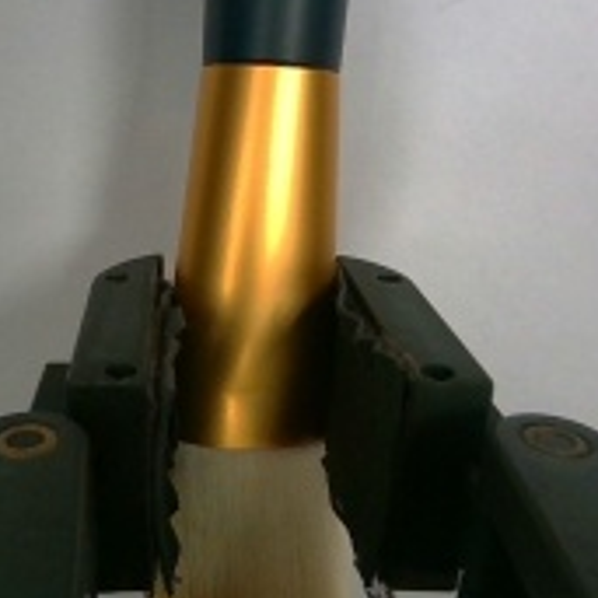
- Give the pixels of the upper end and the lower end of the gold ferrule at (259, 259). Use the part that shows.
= (267, 65) and (250, 449)
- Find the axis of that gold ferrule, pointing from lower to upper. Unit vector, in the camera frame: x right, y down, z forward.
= [0.05, -1.00, -0.07]
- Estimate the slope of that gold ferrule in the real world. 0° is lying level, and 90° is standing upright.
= 10°.
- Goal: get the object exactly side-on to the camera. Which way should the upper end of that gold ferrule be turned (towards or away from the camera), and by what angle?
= Turn it away from the camera by 1°.
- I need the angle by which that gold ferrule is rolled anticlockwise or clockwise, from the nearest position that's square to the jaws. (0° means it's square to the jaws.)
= Clockwise by 2°.
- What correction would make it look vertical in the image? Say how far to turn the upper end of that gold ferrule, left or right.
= Turn it left by 3°.
